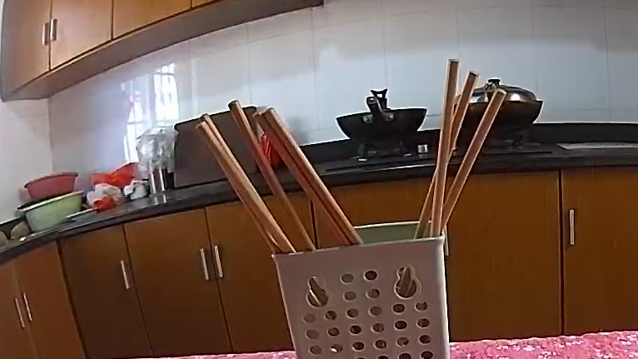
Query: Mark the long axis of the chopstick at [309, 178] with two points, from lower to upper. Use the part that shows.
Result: [358, 246] and [261, 109]
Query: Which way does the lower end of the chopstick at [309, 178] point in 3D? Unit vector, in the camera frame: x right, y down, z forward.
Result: [0.55, 0.77, 0.32]
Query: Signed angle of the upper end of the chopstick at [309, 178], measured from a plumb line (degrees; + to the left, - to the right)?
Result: 28
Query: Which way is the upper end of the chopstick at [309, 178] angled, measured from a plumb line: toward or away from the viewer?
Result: toward the viewer
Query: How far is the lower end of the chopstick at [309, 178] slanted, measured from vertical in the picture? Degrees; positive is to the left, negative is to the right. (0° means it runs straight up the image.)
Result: -35
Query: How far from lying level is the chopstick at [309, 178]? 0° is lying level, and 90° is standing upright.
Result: 58°
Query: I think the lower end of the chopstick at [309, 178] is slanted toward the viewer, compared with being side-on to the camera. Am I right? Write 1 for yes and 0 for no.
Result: 0
